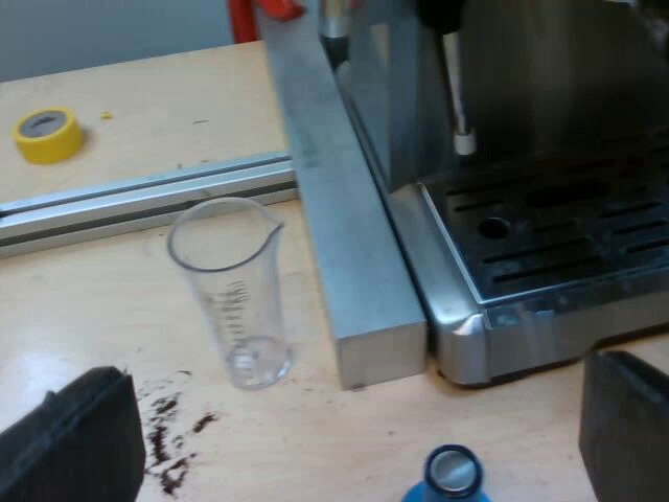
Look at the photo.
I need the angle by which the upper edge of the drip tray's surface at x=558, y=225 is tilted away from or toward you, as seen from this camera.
Away by 47 degrees.
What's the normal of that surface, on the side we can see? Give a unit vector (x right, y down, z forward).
x=-0.09, y=-0.70, z=-0.71
